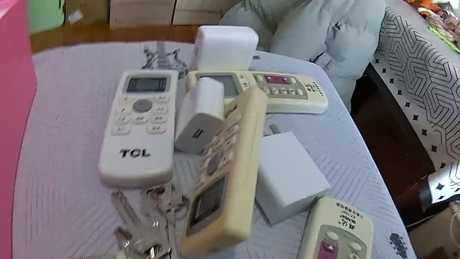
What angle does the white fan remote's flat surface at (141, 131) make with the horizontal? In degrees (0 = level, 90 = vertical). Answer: 1 degree
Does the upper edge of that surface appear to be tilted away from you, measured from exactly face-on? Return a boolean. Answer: True
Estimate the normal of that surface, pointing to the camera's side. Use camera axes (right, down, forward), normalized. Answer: x=0.22, y=-0.68, z=-0.70
